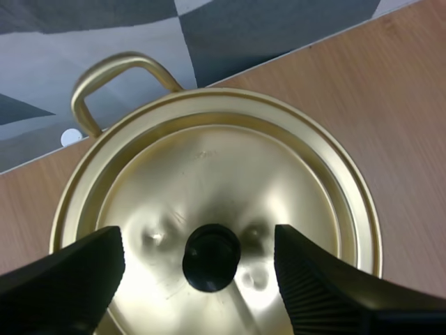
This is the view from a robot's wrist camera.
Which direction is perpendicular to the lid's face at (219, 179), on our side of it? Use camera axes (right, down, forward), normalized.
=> x=-0.02, y=-0.11, z=-0.99
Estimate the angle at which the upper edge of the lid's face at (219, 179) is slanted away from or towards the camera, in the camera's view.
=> away from the camera by 3°
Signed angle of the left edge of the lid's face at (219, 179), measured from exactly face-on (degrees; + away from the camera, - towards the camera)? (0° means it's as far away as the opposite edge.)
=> 2
